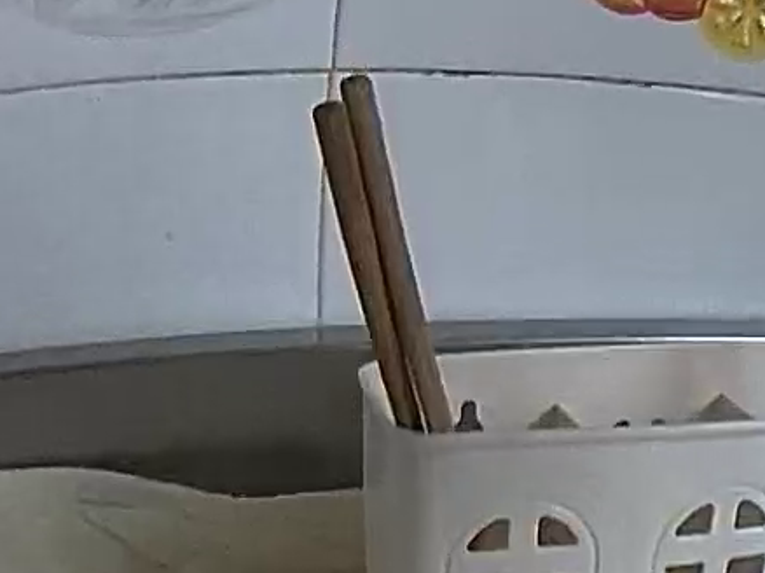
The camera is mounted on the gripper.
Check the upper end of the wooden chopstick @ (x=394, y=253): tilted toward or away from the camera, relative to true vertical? toward the camera
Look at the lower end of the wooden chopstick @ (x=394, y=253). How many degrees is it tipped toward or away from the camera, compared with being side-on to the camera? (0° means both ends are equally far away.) away from the camera by 31°
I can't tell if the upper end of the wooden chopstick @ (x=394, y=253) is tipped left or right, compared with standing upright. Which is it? left
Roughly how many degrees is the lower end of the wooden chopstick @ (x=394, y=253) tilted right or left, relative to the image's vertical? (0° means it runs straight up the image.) right by 13°
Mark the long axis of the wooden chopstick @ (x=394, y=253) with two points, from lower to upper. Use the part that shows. (x=438, y=434) and (x=356, y=72)
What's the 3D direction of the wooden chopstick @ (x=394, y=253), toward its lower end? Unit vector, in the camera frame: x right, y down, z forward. x=0.22, y=0.82, z=0.52
